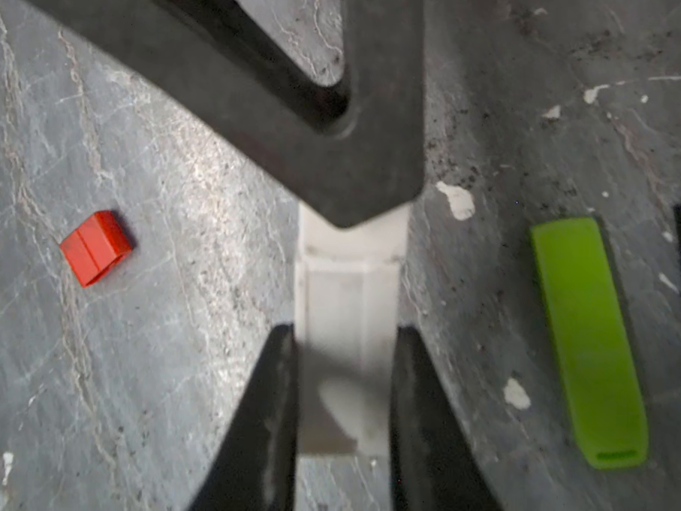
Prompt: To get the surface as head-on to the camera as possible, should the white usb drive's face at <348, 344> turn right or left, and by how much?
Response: turn it left by 2°

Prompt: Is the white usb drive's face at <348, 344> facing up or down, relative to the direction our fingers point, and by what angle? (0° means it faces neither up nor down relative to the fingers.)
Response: up by 19°

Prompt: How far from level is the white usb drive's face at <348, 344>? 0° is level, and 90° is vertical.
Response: 21°

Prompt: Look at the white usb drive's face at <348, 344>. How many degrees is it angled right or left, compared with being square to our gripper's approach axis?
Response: right by 3°

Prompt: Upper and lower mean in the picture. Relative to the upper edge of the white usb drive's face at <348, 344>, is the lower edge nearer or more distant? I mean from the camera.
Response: more distant

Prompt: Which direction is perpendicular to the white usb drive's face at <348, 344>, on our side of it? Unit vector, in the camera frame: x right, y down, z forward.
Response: [0.02, 0.46, -0.89]

